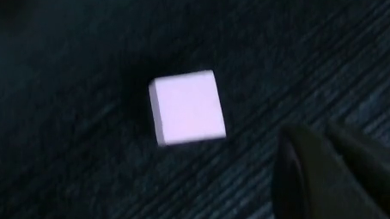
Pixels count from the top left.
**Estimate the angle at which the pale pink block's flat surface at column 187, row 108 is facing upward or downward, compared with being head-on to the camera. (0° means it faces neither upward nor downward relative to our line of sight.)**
upward by 6 deg

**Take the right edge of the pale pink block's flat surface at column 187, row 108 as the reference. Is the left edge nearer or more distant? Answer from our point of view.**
nearer

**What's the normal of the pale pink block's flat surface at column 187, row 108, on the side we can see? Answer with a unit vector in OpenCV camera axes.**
(0.15, -0.10, -0.98)

